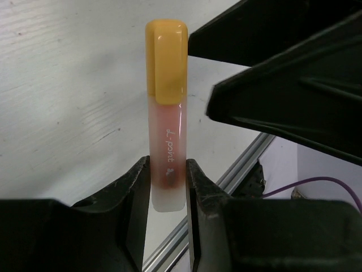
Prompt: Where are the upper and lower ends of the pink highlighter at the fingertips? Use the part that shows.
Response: (164, 19) and (170, 211)

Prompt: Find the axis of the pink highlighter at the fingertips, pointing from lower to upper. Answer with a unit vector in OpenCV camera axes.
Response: [-0.01, -0.95, -0.30]

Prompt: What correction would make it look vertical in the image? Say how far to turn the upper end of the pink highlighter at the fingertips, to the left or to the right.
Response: turn it 2° right

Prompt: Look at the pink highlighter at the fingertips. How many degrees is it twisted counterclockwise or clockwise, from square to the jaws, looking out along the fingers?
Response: 1° CCW

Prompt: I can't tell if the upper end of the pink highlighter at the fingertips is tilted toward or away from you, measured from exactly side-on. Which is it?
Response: toward

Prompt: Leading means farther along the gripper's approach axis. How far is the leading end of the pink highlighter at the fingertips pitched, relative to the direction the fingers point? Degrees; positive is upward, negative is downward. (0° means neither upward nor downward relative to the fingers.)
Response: 57

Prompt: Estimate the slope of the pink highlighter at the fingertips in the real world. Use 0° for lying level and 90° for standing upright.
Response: 3°

